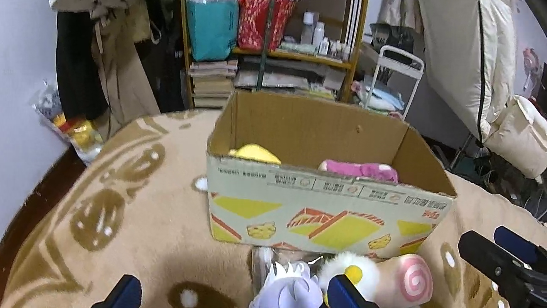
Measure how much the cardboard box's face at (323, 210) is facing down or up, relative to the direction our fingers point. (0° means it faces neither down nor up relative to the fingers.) 35 deg down
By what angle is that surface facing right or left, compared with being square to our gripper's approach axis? 10 deg left
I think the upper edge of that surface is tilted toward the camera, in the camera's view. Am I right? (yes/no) Yes
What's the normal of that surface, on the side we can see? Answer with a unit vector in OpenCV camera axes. (-0.02, 0.59, -0.81)
